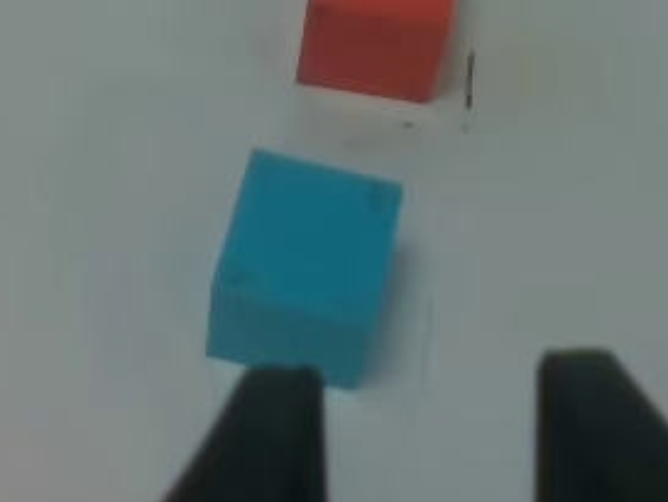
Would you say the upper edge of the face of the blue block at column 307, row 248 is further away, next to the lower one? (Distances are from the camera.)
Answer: Yep.
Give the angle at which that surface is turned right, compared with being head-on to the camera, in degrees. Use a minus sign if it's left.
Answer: 5
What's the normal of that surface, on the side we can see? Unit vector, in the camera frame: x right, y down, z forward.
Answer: x=0.09, y=-0.46, z=-0.88
